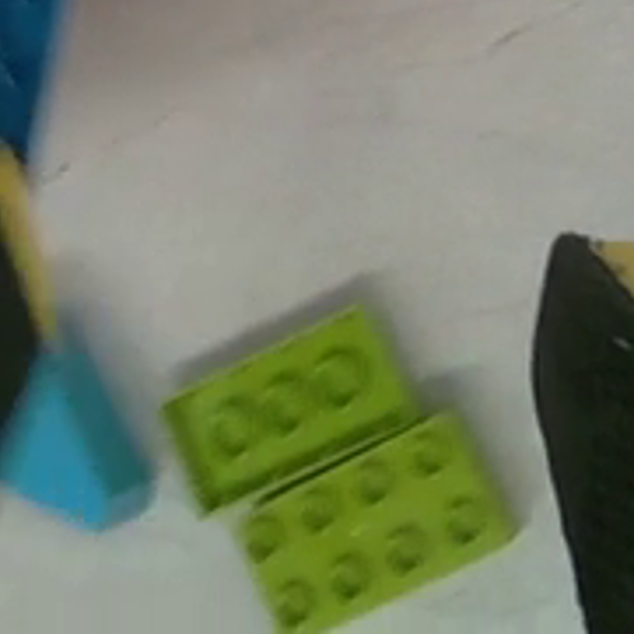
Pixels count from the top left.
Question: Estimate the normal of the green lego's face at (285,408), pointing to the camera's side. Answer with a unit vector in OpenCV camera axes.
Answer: (-0.26, 0.12, -0.96)

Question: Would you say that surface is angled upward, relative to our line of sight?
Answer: No.

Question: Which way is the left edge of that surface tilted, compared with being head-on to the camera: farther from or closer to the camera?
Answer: Farther.

